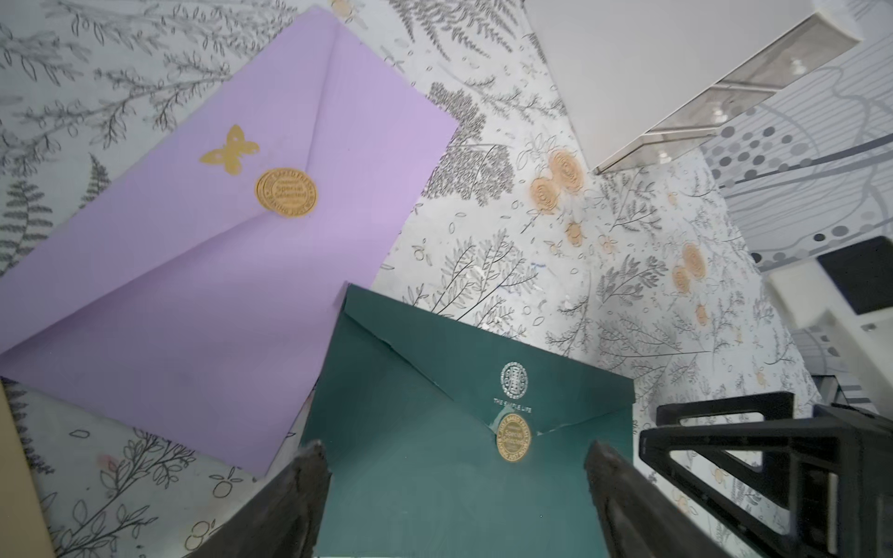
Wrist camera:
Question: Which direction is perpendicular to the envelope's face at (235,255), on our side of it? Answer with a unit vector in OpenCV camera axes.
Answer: x=0.44, y=-0.25, z=-0.86

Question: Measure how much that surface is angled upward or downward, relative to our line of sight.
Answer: Up by 18°.

